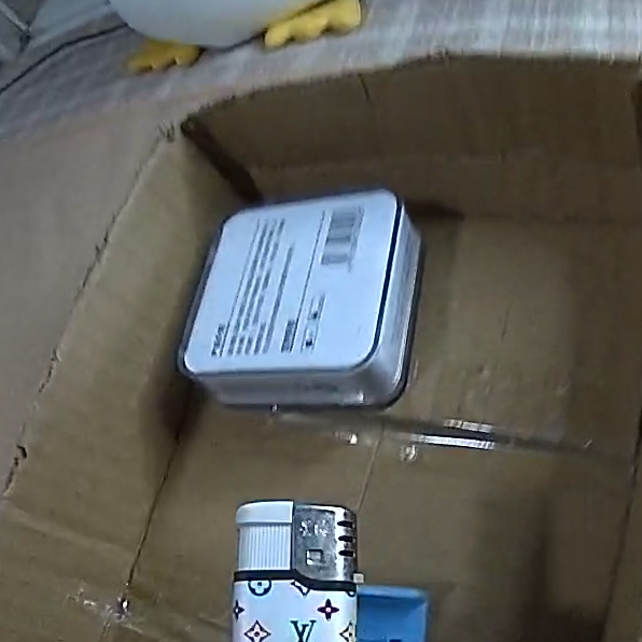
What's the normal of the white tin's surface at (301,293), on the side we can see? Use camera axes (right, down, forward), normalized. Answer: (-0.40, -0.50, -0.76)
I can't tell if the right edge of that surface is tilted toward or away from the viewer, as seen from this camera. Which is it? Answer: toward
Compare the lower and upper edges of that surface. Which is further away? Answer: upper
